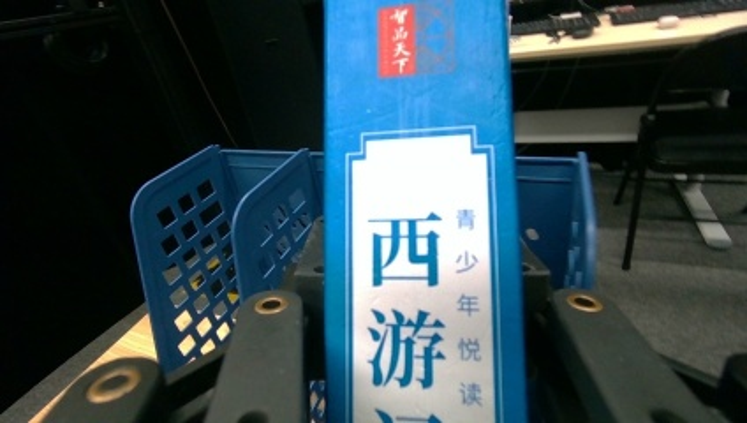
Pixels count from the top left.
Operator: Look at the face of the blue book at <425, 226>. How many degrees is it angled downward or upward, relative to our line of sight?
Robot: 0 deg.
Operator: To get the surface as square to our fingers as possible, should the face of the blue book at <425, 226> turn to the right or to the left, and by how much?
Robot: Turn it to the right by 11 deg.
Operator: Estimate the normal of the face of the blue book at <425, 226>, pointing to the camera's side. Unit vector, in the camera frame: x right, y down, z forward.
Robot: x=-0.17, y=-0.04, z=-0.98
